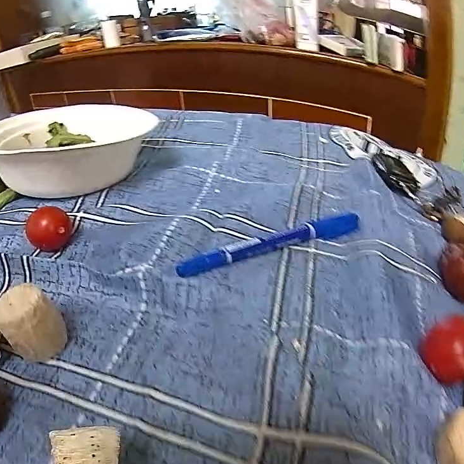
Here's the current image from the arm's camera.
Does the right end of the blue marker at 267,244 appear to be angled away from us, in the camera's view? yes
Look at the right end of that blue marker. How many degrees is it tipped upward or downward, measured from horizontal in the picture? 16 deg upward
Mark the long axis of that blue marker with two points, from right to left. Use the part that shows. 359,219 and 176,272
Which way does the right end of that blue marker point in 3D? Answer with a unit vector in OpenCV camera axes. x=0.84, y=-0.26, z=0.47
